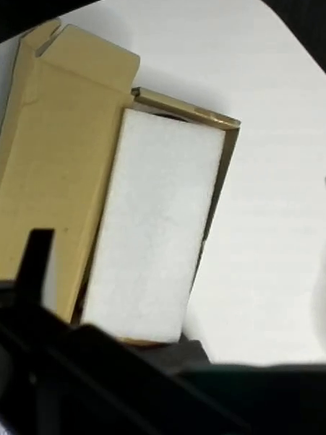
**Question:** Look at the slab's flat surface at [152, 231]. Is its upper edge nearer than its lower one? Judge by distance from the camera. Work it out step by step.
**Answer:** Normal (right, down, forward): x=0.36, y=0.19, z=-0.91
Result: Yes

